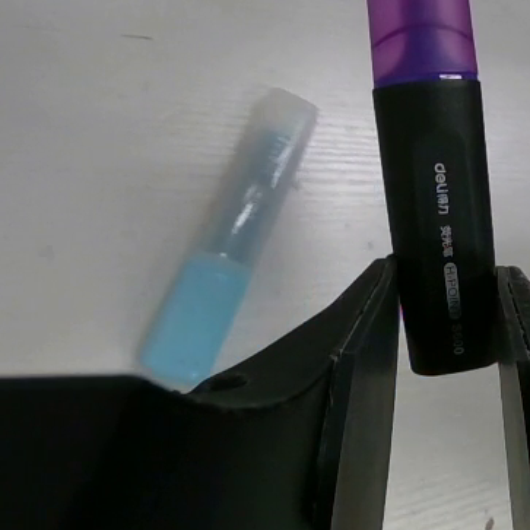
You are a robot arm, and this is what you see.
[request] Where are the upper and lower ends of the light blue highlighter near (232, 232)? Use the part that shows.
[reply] (293, 94) and (167, 383)
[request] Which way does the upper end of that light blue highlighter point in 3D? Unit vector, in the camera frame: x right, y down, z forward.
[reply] x=0.33, y=-0.90, z=0.29
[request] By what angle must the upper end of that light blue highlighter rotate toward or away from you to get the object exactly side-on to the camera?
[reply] turn it 20 degrees toward me
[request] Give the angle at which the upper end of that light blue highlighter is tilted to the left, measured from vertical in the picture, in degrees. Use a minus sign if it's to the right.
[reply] -24
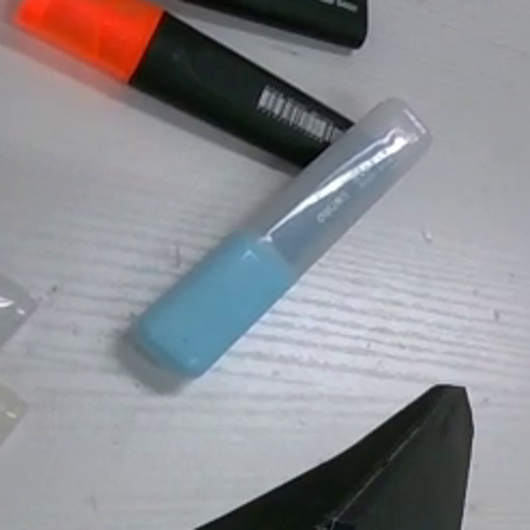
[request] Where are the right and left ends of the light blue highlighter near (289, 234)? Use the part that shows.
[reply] (417, 117) and (152, 360)
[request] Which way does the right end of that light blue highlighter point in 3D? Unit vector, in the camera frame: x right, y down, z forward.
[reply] x=0.67, y=-0.66, z=0.33
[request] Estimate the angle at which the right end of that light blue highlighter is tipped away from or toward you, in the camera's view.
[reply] 22 degrees away
